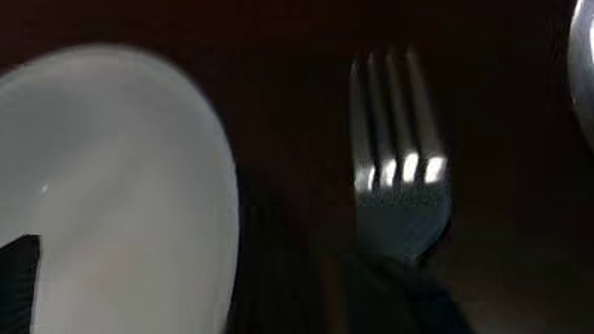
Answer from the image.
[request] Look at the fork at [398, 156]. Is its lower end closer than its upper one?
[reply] yes
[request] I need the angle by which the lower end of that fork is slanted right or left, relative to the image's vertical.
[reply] right by 6°
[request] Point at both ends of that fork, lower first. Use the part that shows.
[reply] [408, 262] and [388, 51]
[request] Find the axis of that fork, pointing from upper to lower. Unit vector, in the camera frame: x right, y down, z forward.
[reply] x=0.00, y=0.85, z=-0.53
